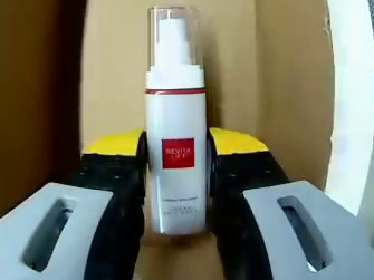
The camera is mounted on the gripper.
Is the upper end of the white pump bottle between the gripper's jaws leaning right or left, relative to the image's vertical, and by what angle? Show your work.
Ends: upper column 174, row 6; lower column 179, row 234
Result: Left by 1°
